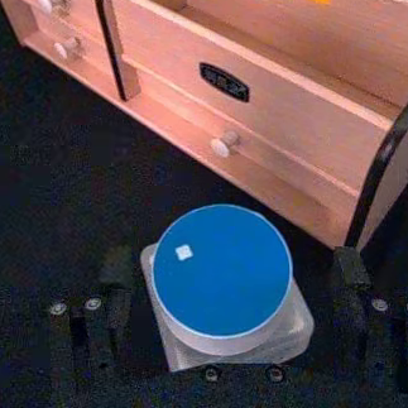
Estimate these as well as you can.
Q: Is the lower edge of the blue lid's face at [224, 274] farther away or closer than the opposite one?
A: Closer
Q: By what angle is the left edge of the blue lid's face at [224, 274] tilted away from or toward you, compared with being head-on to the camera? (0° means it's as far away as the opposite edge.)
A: Away by 1°
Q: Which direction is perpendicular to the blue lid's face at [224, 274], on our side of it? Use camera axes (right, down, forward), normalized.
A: x=-0.05, y=-0.57, z=-0.82
